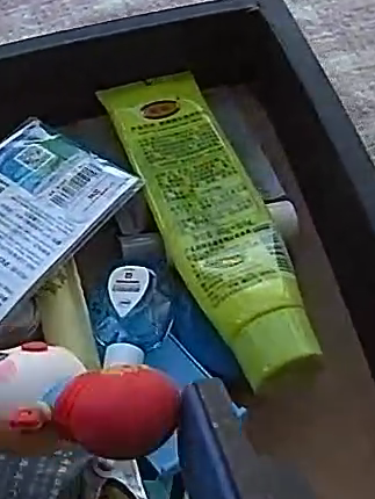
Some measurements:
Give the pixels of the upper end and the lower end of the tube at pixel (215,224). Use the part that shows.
(143,71) and (283,379)
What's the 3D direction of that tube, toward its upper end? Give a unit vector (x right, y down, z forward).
x=-0.31, y=-0.75, z=0.58
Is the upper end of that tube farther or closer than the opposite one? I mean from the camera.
farther
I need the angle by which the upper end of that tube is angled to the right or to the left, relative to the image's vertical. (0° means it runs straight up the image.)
24° left
